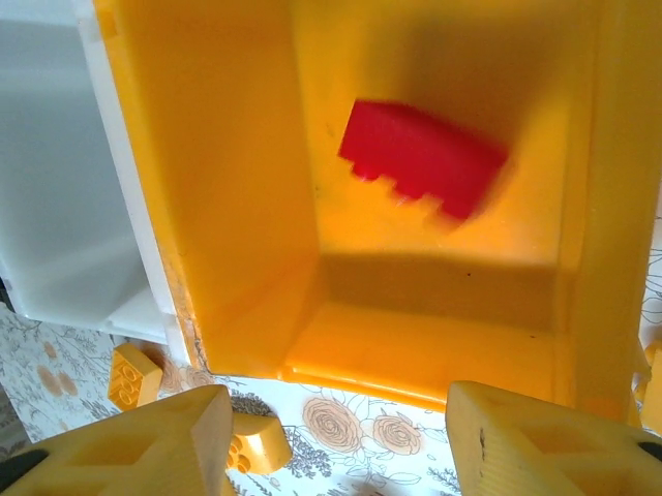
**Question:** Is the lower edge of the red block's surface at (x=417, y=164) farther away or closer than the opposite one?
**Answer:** Farther away

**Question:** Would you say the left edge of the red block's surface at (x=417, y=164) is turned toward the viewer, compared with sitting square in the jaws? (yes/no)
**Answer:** No

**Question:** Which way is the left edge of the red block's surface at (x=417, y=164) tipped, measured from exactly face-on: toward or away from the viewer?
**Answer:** Away from the viewer

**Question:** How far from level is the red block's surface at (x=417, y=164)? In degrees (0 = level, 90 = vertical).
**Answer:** 3°

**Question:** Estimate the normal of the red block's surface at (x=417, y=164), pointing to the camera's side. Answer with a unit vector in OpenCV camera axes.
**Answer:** (-0.43, 0.36, -0.83)

